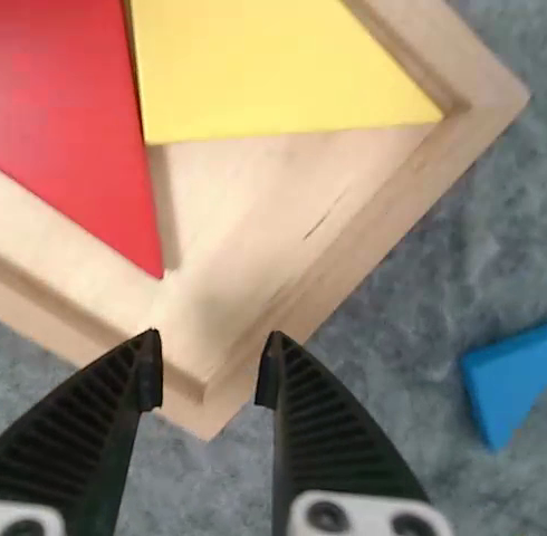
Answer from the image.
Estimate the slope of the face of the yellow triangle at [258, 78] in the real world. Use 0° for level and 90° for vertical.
2 deg
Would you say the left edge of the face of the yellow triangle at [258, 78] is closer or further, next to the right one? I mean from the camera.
closer
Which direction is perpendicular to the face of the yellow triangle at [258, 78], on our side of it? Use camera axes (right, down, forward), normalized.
x=0.19, y=0.35, z=-0.92
